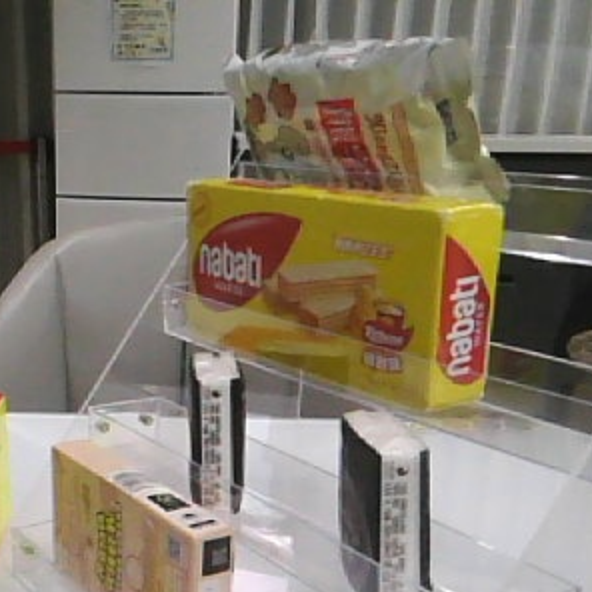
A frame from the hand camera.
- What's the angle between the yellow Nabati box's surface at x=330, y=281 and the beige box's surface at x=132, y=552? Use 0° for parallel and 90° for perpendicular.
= 4 degrees
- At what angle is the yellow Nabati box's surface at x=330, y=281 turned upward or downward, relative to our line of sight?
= Down by 10 degrees
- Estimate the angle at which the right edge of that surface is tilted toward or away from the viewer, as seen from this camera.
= Toward by 48 degrees
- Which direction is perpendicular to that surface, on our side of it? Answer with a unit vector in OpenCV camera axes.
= x=-0.76, y=0.12, z=-0.63
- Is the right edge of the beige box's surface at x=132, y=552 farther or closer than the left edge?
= Closer
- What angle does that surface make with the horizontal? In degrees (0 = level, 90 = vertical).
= 89 degrees
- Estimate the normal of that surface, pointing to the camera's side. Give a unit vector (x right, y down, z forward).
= x=-0.77, y=0.06, z=-0.63
